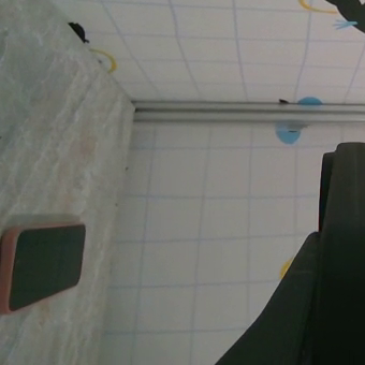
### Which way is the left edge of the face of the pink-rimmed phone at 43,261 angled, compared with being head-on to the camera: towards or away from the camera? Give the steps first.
Normal (right, down, forward): [0.98, 0.01, -0.20]
Result: Towards.

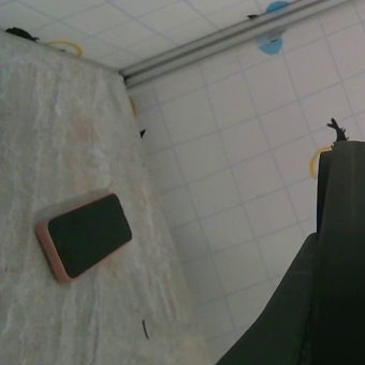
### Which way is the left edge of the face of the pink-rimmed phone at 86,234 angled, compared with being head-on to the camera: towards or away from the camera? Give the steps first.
Normal (right, down, forward): [0.86, -0.34, -0.39]
Result: Towards.

